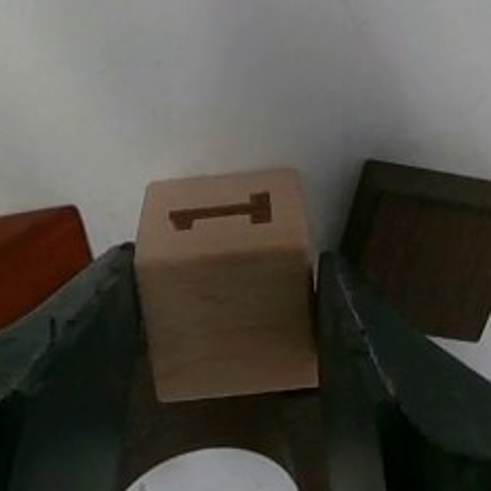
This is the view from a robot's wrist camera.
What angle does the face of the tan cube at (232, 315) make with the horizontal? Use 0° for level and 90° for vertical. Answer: 3 degrees
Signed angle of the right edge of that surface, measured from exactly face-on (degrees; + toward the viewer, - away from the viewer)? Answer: 1
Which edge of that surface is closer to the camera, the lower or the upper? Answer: Upper
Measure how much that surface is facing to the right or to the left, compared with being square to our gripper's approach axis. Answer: 1 degree right
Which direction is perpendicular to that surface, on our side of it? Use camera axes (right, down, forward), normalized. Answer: x=0.00, y=0.47, z=-0.88
